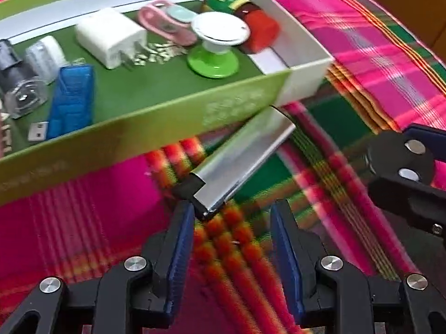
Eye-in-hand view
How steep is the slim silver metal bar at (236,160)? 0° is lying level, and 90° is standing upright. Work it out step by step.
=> Ends: right (283,112); left (188,208)
Axis, left to right (right, down, forward): x=0.64, y=-0.62, z=0.45
Up: x=0.16, y=-0.48, z=-0.86
Result: 1°
